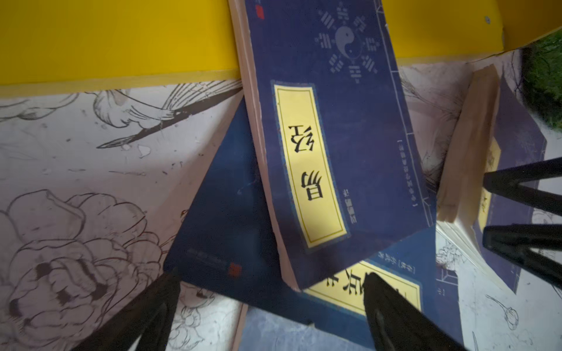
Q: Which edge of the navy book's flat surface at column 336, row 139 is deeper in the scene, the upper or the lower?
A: Upper
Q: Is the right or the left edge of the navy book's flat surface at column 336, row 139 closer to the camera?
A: Left
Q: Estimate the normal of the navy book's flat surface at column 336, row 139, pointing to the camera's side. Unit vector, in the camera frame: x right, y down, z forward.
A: (0.40, -0.14, -0.91)
